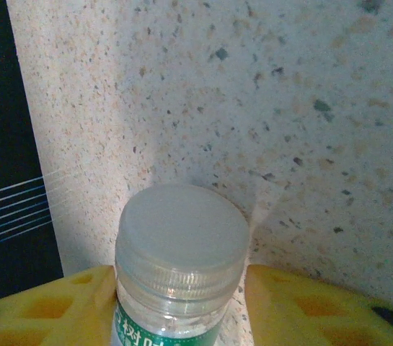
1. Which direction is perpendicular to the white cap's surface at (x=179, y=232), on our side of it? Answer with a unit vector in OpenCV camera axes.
x=0.09, y=-0.81, z=-0.58
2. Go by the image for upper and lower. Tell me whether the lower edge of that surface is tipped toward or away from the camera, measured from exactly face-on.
toward the camera
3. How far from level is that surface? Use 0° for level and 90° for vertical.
90 deg
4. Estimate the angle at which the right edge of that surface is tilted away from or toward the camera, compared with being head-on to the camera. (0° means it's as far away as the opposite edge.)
away from the camera by 4 deg
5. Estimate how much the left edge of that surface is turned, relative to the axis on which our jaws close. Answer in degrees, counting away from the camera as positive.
-4
